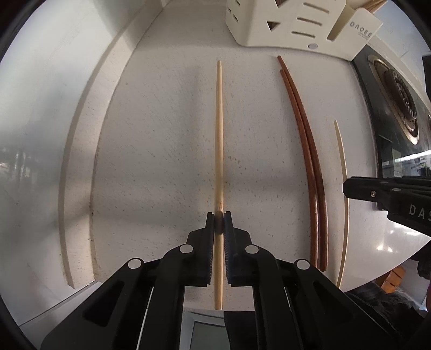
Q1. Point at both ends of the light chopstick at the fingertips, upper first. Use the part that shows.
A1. (x=218, y=60) and (x=219, y=310)

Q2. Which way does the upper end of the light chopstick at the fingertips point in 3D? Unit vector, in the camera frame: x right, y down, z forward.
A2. [0.00, -0.97, 0.23]

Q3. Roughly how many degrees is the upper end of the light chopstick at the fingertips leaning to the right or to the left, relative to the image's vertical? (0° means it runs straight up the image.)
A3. 0 deg

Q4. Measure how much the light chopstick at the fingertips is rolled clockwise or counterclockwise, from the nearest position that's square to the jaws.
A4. 0 deg

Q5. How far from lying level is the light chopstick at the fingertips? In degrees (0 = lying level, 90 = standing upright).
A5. 7 deg

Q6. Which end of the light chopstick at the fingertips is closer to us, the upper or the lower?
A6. the lower end

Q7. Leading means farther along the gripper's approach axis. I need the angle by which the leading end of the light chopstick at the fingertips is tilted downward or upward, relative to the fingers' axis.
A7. upward by 62 deg

